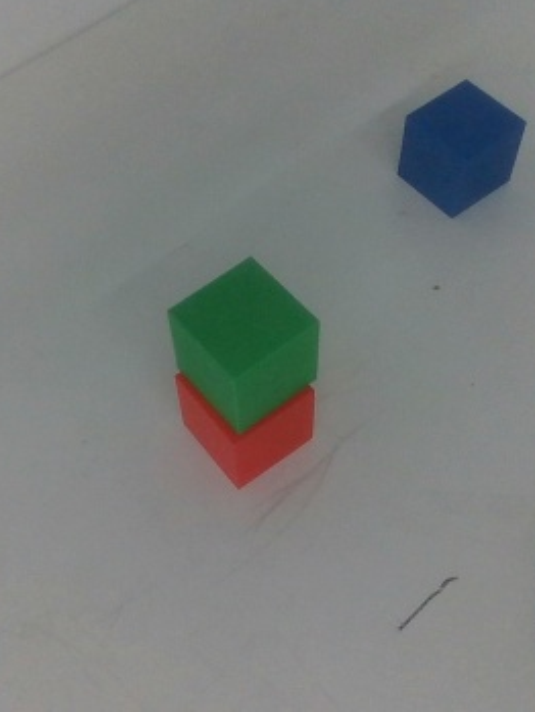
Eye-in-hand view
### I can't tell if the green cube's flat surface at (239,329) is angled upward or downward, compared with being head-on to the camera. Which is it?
Up.

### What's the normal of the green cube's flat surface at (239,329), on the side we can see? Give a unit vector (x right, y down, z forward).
x=0.00, y=-0.48, z=-0.88

